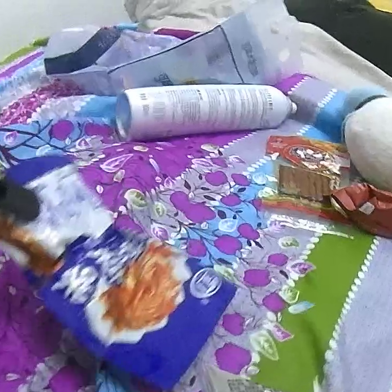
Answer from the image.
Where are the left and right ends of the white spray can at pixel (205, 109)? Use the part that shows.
(116, 117) and (295, 108)
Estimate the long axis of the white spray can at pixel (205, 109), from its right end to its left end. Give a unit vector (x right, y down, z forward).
(-0.88, 0.16, -0.46)
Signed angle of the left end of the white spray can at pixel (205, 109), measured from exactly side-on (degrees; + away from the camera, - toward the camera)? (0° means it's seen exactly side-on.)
-31
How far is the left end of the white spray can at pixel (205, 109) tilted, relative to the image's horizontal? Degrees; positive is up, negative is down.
-3
